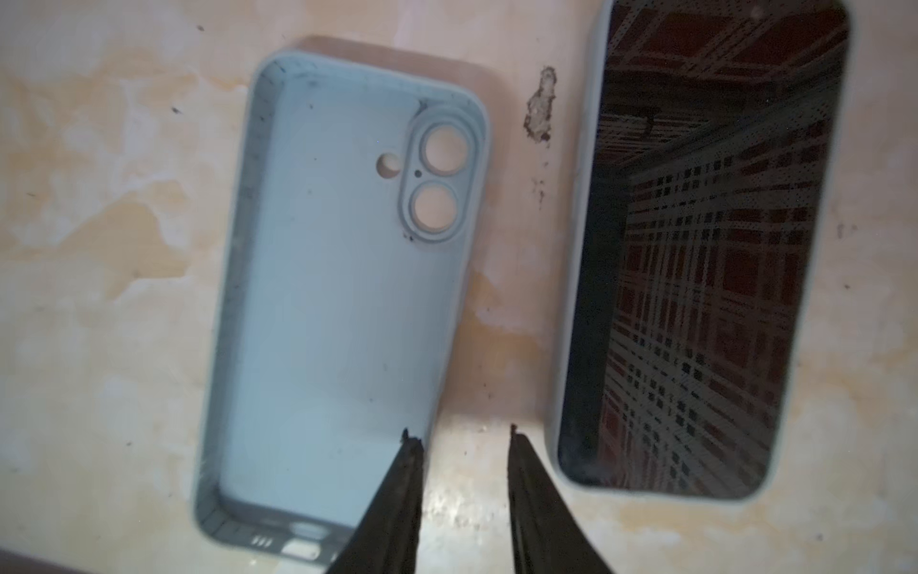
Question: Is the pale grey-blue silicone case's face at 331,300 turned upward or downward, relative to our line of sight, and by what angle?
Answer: 8 degrees down

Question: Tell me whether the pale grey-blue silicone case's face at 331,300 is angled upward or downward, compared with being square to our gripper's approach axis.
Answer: up

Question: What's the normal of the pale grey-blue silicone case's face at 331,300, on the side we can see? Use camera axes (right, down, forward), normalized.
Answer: [-0.02, 0.10, -0.99]

